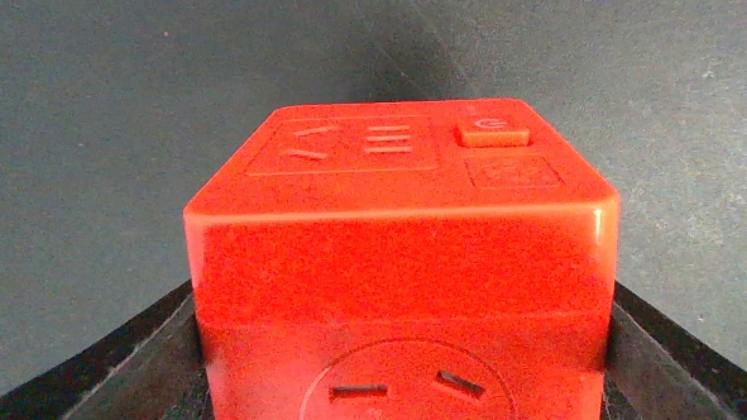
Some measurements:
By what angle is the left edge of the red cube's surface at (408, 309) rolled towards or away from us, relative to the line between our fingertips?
1° towards us
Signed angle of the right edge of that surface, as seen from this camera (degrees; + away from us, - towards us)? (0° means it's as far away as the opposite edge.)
0
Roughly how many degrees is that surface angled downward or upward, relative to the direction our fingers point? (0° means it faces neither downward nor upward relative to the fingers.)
12° upward
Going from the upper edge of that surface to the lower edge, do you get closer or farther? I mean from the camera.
Farther
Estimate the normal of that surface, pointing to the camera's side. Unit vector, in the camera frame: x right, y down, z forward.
[-0.06, 0.40, -0.92]
